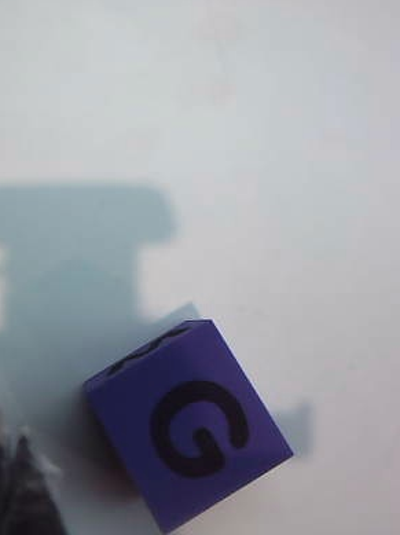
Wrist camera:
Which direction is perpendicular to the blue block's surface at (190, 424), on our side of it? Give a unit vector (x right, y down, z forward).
(0.18, -0.10, -0.98)

